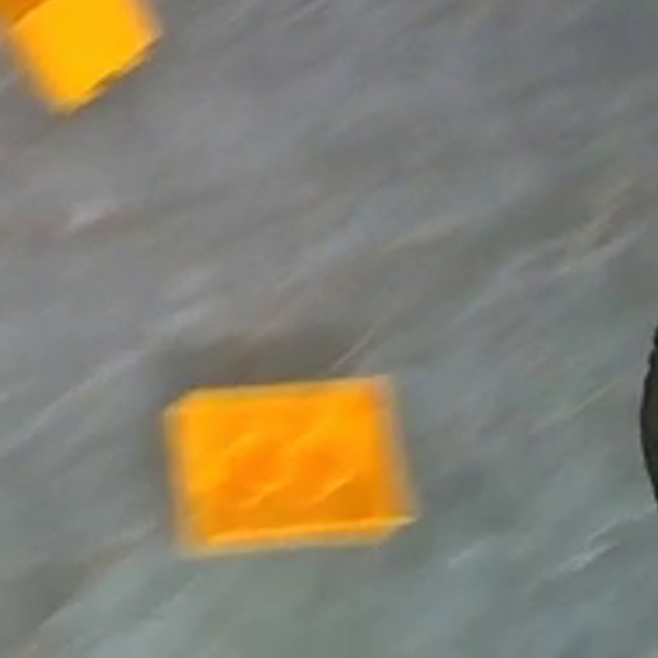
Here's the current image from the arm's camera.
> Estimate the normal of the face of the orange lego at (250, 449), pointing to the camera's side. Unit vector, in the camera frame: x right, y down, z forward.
(0.30, -0.16, -0.94)
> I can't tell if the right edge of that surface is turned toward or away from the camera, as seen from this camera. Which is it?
Away
